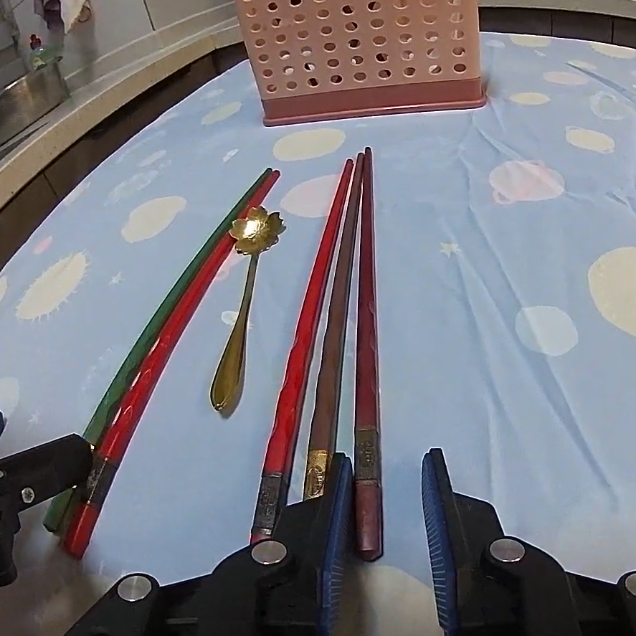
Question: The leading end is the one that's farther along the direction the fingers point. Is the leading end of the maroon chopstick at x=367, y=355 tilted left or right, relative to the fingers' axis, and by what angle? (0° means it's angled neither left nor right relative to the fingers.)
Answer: 2 deg left

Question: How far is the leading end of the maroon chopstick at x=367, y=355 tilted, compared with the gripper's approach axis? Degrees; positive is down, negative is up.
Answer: -36

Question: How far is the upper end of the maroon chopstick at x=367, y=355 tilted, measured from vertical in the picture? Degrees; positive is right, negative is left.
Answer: 0

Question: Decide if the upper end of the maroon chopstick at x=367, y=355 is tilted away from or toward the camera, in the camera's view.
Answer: away

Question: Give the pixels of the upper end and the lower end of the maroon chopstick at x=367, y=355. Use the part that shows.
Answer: x=368, y=149 and x=369, y=562

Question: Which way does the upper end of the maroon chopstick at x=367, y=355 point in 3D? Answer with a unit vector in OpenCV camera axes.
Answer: [0.07, -0.71, 0.70]

